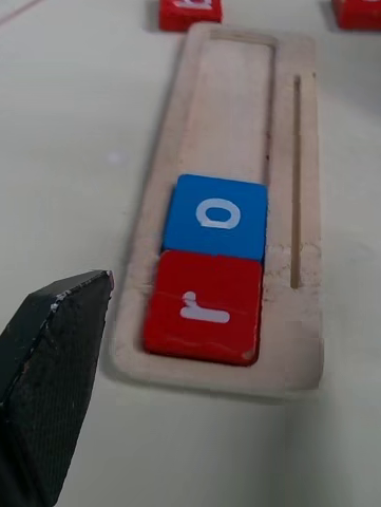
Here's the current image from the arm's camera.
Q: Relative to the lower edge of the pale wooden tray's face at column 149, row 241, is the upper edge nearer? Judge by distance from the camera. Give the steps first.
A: Normal (right, down, forward): (0.09, -0.53, -0.84)
Result: No.
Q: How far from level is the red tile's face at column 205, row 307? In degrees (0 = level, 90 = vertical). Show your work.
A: Normal (right, down, forward): (0.02, -0.50, -0.87)
Up: (0.02, -0.52, -0.85)
Result: 1°.
